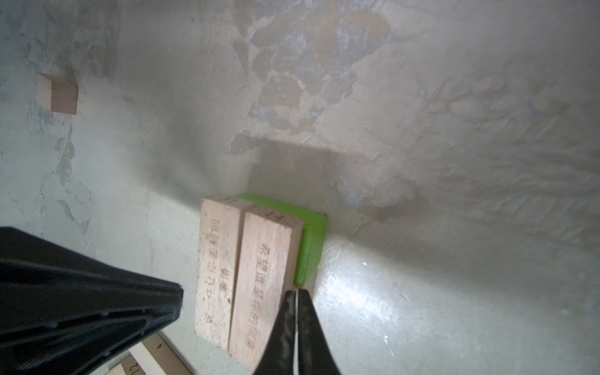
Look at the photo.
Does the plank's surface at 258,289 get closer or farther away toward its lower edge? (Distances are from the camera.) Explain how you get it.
Normal (right, down, forward): [-0.36, 0.12, -0.93]
Result: Farther away

